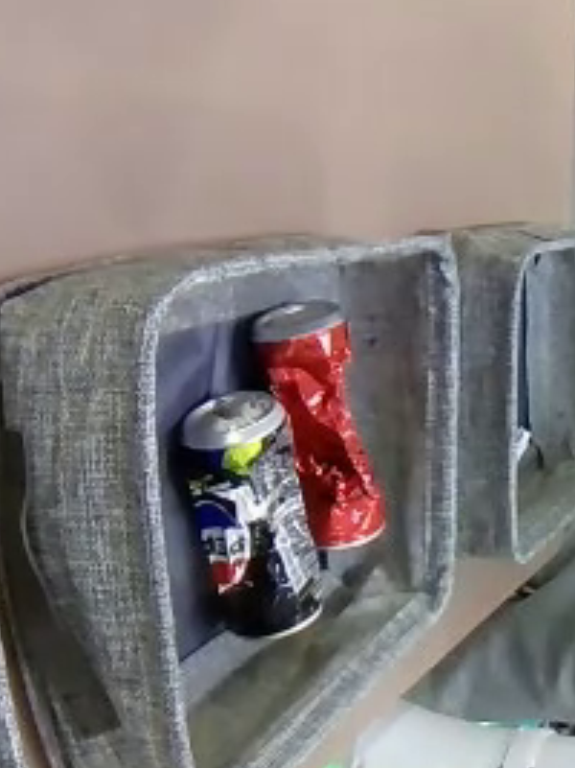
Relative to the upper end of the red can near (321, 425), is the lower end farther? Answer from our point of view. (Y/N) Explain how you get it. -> Ends: lower (356, 545); upper (289, 304)
Axis, upper to lower (right, down, forward): x=0.26, y=0.90, z=0.35
Result: Y
